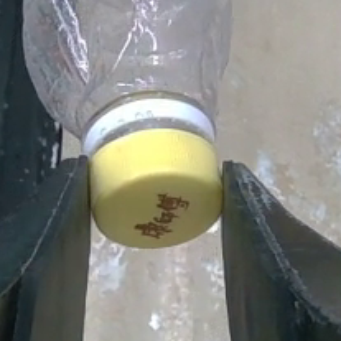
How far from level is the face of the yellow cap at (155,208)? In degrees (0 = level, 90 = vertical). 61°
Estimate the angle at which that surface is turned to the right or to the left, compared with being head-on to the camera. Right by 10°
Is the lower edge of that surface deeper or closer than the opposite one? Deeper
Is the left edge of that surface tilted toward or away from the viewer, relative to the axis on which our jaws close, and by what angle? Toward by 7°
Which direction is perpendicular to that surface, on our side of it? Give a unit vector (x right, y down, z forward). (0.13, 0.73, -0.67)
